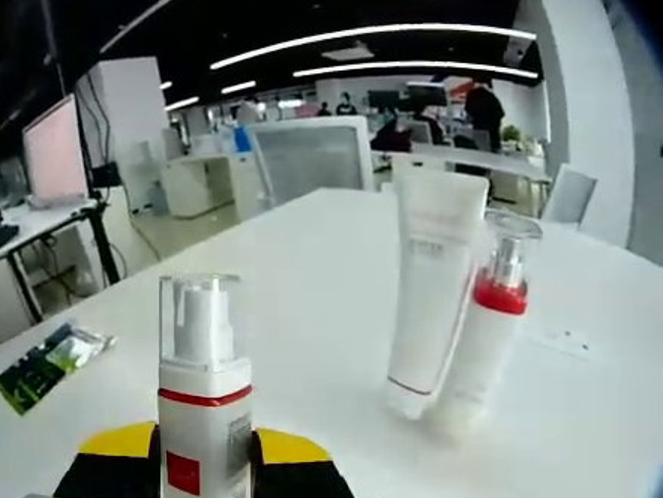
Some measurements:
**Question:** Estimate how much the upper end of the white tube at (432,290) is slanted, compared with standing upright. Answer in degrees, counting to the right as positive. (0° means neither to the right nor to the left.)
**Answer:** -2

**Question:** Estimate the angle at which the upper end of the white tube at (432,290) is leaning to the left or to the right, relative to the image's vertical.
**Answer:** Right by 8°.

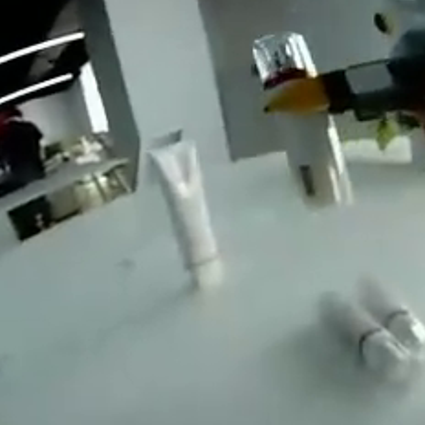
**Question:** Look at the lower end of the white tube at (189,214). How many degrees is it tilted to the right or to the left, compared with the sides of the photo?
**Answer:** Right by 14°.

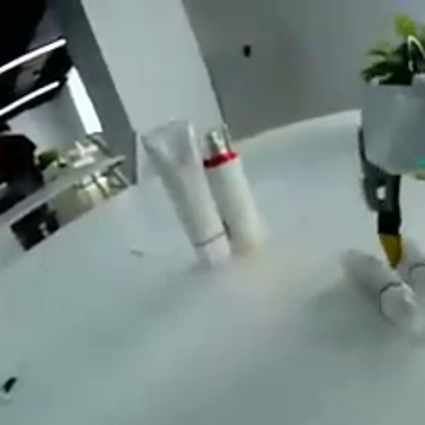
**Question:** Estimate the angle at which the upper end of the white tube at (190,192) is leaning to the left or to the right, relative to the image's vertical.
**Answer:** Left by 22°.

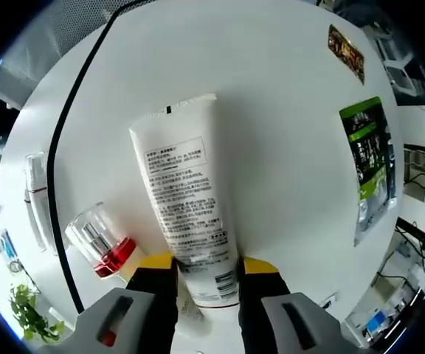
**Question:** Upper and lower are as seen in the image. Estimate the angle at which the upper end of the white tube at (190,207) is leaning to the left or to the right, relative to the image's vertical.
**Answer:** Left by 15°.

